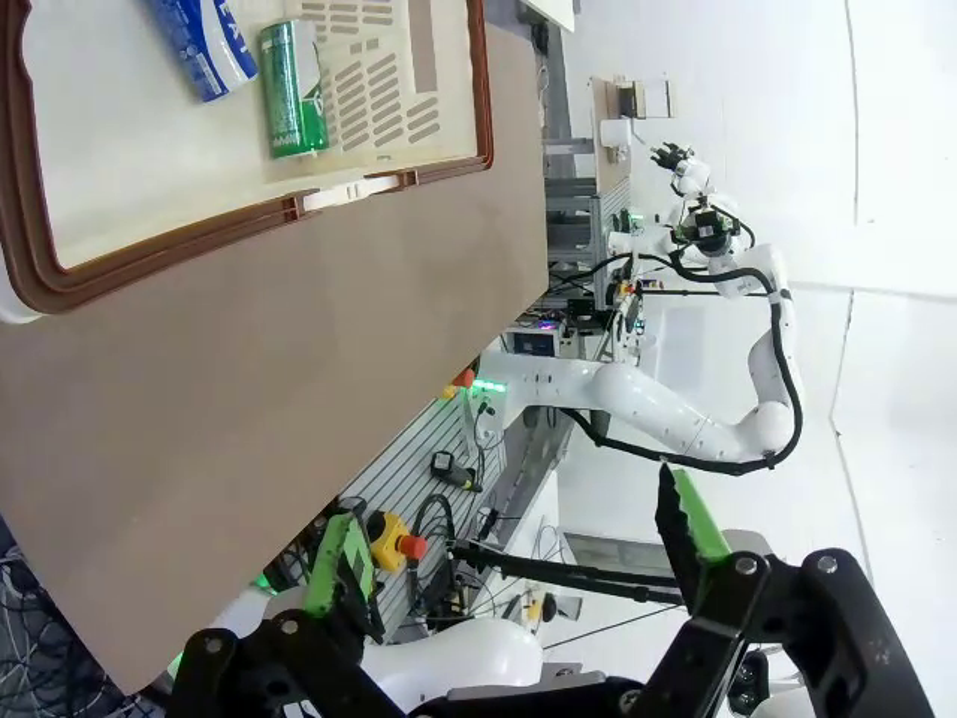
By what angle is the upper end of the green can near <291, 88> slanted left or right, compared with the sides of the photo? 7° left
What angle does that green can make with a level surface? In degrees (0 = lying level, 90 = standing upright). 0°
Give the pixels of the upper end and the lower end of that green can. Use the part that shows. <283, 21> and <301, 155>
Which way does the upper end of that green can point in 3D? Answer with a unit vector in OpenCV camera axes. (-0.10, -0.90, -0.43)
